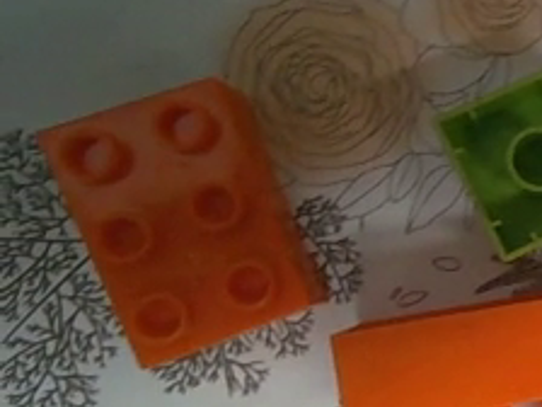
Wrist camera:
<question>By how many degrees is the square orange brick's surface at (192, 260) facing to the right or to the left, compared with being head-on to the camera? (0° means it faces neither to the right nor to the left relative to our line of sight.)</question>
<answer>16 deg left</answer>
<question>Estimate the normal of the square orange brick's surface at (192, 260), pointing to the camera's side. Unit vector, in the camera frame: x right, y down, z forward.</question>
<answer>[-0.22, -0.04, -0.97]</answer>
